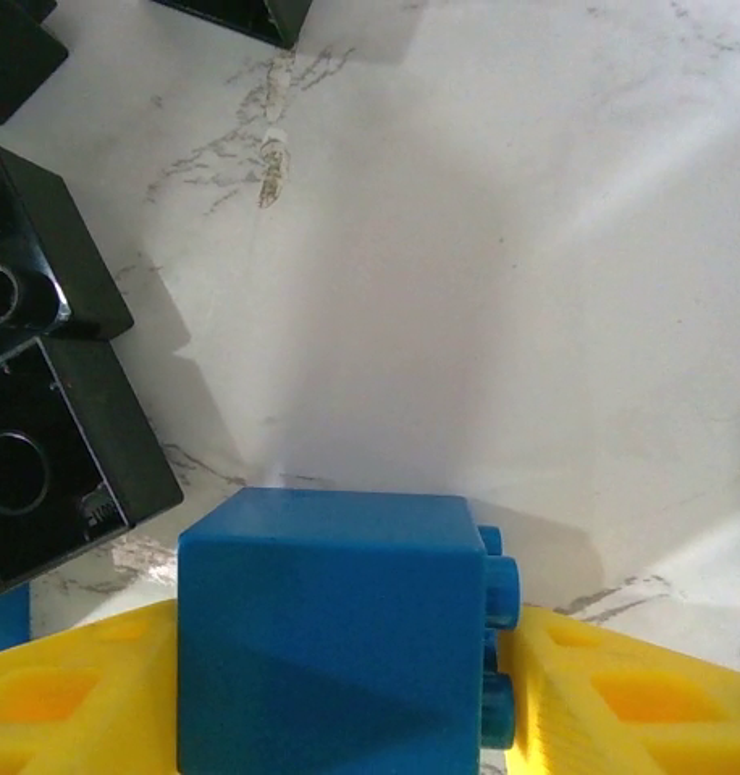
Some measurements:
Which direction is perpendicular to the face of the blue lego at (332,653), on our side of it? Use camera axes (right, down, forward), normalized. x=-0.04, y=0.00, z=-1.00
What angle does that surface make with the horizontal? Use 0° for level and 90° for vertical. 4°
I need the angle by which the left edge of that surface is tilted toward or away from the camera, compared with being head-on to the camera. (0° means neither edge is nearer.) 6° away from the camera
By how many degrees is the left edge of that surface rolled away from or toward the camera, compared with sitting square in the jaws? 4° away from the camera
